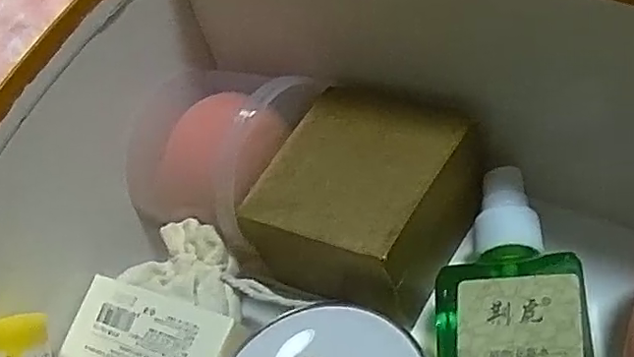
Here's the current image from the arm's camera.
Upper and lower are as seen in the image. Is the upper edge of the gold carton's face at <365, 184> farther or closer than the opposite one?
farther

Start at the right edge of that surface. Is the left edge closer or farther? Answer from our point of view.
farther

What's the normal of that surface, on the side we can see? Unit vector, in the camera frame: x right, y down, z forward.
[-0.29, -0.60, -0.75]

